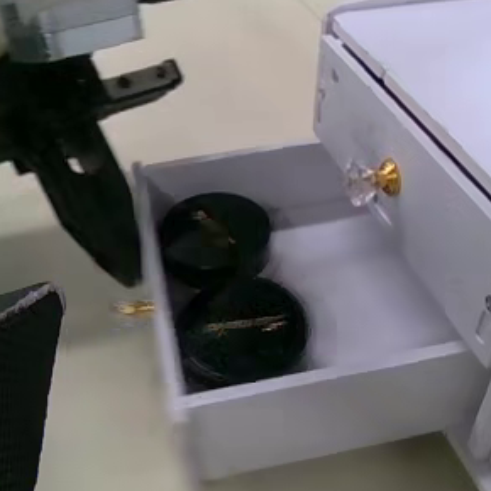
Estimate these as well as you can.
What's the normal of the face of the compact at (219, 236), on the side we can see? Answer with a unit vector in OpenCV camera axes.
[0.01, -0.68, -0.73]
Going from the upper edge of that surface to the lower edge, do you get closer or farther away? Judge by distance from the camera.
closer
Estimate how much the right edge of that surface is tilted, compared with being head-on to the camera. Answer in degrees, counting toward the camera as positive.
2
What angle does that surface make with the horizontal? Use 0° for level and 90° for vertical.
6 degrees
